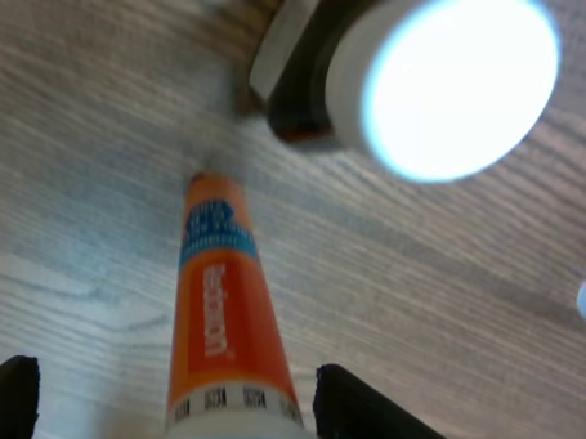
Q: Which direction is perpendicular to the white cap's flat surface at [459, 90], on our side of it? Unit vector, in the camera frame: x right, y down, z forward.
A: [0.20, 0.42, -0.89]
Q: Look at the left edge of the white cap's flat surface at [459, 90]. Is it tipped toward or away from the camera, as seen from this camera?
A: toward the camera
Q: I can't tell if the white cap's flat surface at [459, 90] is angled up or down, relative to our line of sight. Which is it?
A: down
